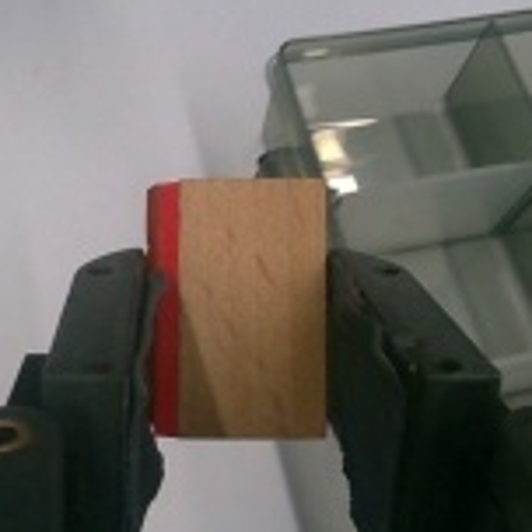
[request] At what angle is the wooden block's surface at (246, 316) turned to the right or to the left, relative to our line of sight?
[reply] 7 degrees right.
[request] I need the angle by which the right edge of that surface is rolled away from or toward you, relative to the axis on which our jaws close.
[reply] 1 degree away.
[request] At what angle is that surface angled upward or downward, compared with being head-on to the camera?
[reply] 8 degrees down.
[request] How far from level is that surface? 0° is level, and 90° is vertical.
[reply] 28 degrees.
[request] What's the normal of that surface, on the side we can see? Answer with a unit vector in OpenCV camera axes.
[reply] [0.15, 0.06, -0.99]
